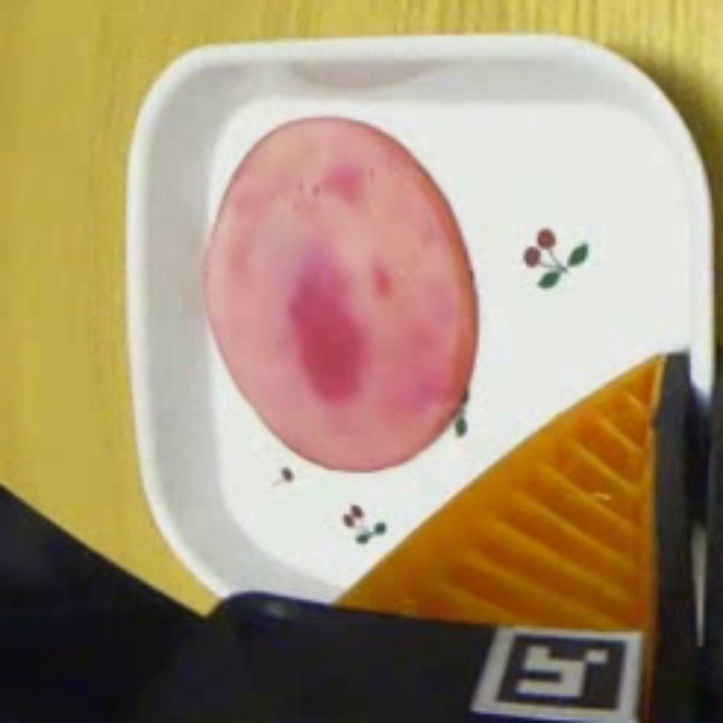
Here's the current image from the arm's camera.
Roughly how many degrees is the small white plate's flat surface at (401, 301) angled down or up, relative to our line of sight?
Down by 11 degrees.
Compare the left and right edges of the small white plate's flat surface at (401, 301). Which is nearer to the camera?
The right edge.
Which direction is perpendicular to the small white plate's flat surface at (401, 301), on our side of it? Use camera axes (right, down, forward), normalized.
[-0.62, 0.21, -0.76]
